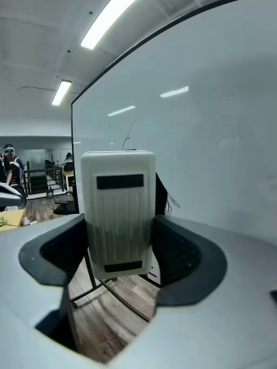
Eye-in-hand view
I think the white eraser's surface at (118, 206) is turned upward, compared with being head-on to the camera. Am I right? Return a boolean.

false

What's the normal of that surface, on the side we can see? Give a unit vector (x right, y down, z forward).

[0.25, 0.25, -0.94]

